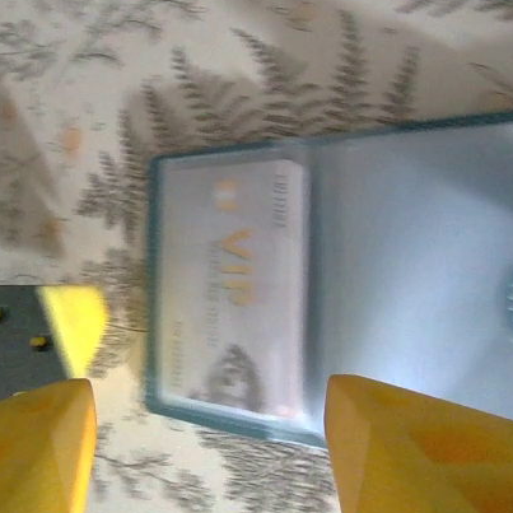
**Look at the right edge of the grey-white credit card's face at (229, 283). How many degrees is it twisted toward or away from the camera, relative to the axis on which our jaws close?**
Toward by 38 degrees.

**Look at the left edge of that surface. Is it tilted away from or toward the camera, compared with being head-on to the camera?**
Away.

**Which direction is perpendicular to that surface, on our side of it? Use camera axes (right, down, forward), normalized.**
[-0.53, 0.02, -0.85]

